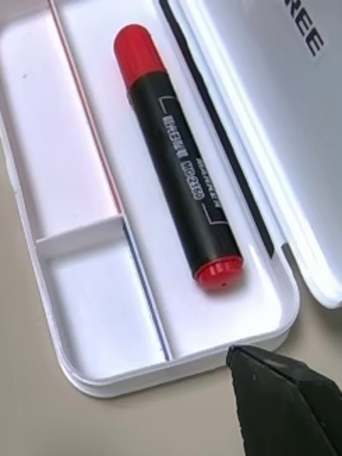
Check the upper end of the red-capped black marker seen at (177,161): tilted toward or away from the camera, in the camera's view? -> away from the camera
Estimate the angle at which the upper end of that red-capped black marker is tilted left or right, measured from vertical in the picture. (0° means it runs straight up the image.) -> 21 degrees left
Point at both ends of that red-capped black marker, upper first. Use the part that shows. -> (125,27) and (225,286)
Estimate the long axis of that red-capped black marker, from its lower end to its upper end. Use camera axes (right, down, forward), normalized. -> [-0.31, -0.83, 0.46]
